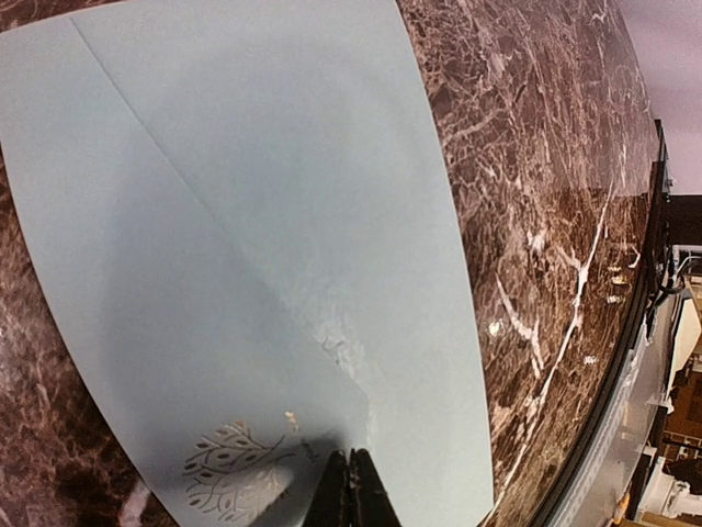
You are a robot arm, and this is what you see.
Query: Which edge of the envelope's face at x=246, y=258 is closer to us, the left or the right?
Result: Left.
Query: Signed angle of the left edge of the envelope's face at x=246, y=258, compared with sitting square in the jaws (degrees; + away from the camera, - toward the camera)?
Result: -35
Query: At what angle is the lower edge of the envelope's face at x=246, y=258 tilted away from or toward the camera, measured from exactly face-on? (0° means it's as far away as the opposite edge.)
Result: 2° away.
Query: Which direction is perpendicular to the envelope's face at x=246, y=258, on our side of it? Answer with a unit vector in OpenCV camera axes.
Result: x=0.58, y=0.05, z=-0.81
